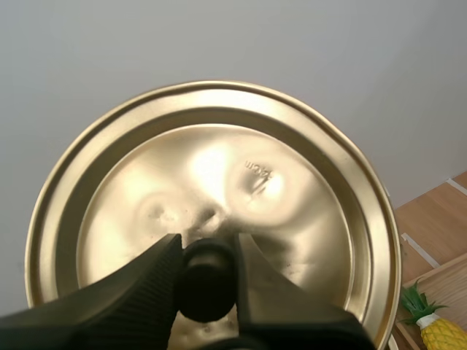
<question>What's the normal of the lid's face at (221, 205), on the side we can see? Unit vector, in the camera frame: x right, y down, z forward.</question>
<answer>x=-0.03, y=0.05, z=-1.00</answer>
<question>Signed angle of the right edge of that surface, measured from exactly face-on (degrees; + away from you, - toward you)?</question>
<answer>-4</answer>
